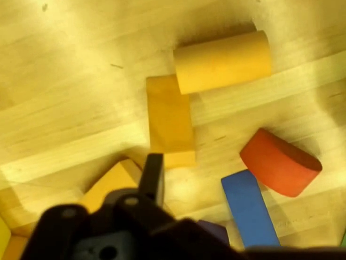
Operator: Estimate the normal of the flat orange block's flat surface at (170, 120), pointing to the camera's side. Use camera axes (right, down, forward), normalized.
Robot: x=-0.08, y=-0.21, z=-0.97
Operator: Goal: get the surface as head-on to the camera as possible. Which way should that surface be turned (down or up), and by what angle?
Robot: turn it 14 degrees down
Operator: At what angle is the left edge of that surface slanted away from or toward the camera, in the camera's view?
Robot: 5 degrees away from the camera
